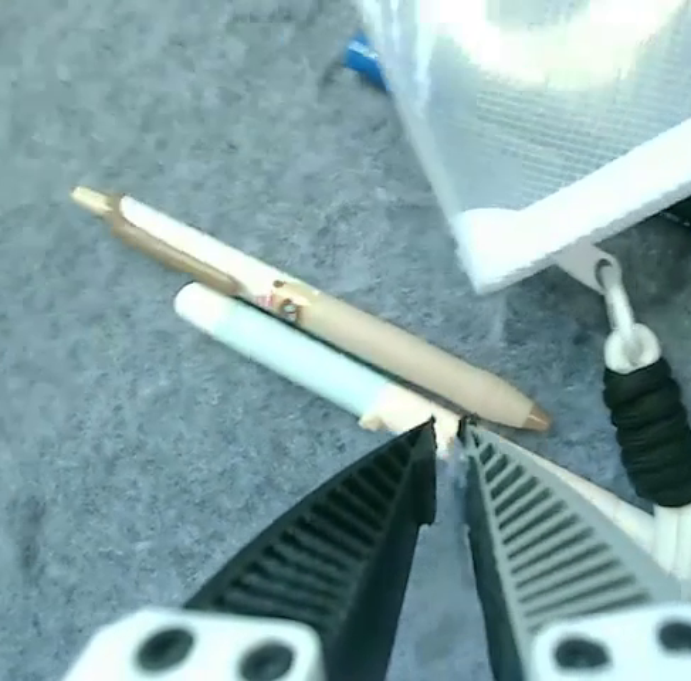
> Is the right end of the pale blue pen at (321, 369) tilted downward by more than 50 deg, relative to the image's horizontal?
No
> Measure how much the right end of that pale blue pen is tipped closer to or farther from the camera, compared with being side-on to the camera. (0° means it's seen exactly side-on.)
21 deg closer
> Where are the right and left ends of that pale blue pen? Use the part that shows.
(453, 440) and (177, 293)
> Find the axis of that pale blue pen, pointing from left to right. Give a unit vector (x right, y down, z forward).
x=0.84, y=0.44, z=-0.32
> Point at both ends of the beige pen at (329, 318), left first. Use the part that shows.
(73, 191) and (548, 427)
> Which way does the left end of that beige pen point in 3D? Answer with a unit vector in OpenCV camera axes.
x=-0.86, y=-0.44, z=0.27
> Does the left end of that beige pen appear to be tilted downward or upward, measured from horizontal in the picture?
Up
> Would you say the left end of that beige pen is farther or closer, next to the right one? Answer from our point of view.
Farther
